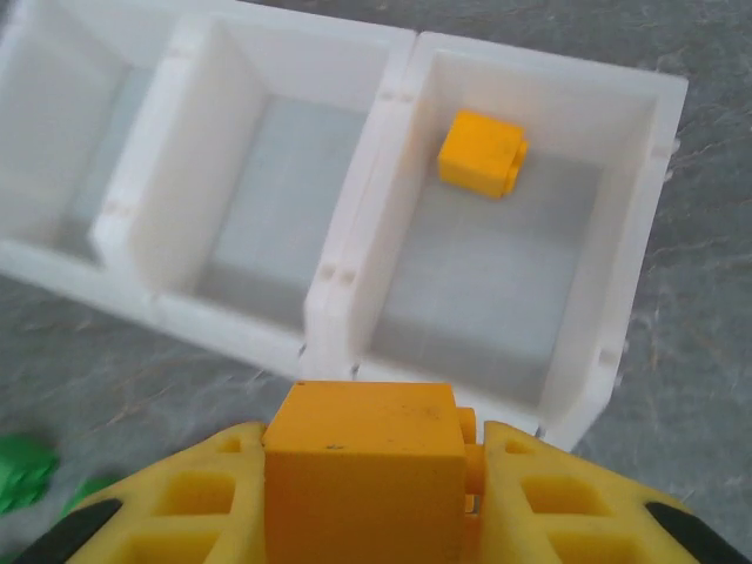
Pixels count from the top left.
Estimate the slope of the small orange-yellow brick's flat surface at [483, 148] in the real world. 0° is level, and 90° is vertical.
2°
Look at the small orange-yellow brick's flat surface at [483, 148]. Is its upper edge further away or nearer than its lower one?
further away
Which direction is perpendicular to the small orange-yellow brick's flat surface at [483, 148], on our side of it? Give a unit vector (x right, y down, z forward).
x=-0.17, y=-0.12, z=-0.98
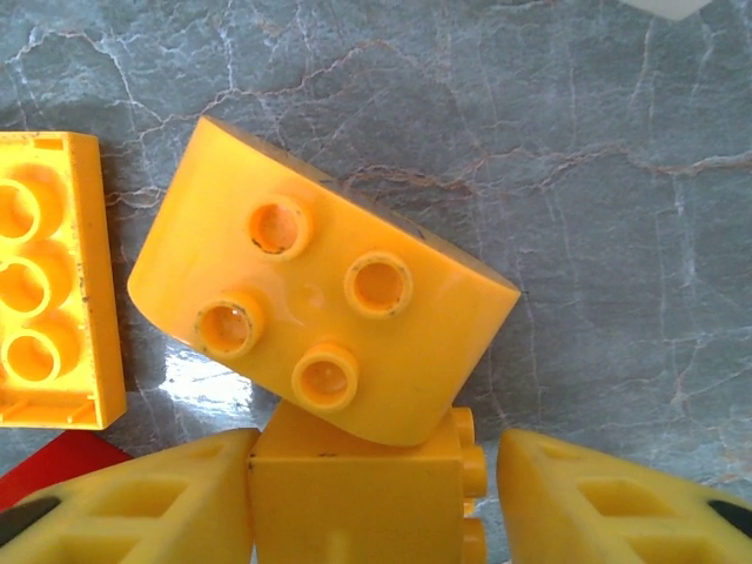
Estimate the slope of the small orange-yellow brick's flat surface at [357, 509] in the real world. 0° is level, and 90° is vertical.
2°
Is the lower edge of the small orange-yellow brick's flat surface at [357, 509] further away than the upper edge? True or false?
true
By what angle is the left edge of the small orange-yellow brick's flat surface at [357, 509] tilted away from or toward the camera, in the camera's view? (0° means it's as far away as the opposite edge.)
6° away from the camera
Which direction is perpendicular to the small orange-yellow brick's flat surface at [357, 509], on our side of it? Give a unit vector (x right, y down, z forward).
x=-0.05, y=0.17, z=-0.98
